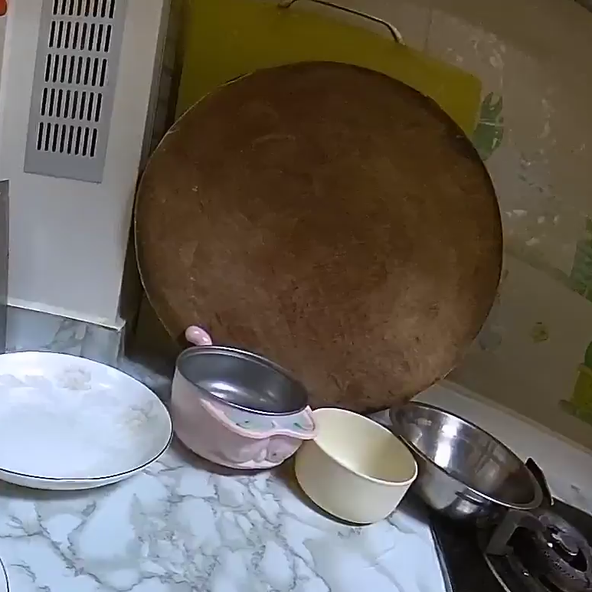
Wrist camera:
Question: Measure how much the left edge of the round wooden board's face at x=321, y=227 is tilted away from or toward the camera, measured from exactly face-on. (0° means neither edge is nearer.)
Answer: toward by 11°

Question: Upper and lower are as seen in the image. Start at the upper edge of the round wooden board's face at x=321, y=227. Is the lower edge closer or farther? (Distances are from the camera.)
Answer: farther

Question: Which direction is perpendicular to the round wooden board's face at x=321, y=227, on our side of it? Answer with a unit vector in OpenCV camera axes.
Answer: x=0.14, y=0.35, z=-0.93

